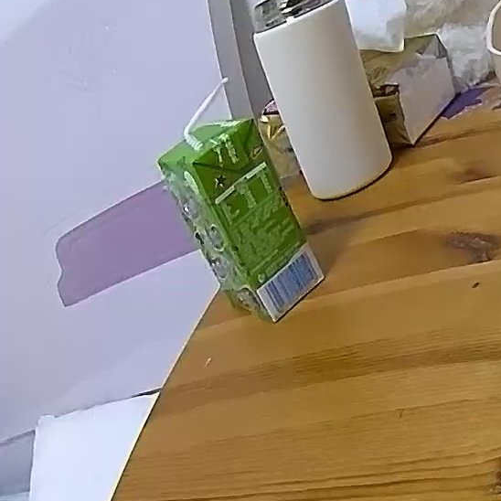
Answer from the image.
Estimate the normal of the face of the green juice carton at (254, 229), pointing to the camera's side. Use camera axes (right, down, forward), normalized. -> x=0.42, y=0.13, z=-0.90
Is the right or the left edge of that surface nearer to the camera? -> Left
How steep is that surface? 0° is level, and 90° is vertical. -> 89 deg
